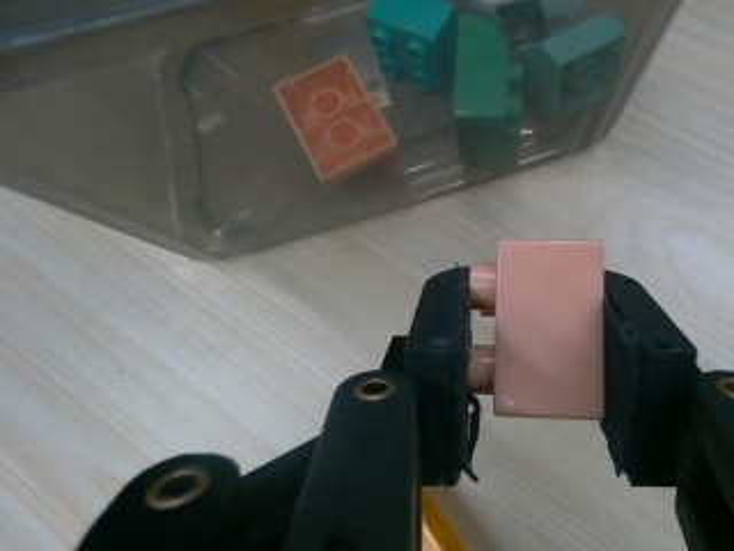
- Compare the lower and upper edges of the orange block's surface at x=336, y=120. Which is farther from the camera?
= the lower edge
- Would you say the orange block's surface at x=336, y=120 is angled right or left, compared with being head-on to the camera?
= right
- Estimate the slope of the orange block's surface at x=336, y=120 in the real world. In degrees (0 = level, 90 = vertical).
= 82 degrees
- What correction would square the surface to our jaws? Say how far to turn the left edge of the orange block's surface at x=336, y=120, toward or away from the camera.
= turn it away from the camera by 20 degrees
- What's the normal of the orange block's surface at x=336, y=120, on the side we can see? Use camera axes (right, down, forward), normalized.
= (0.29, 0.93, -0.24)
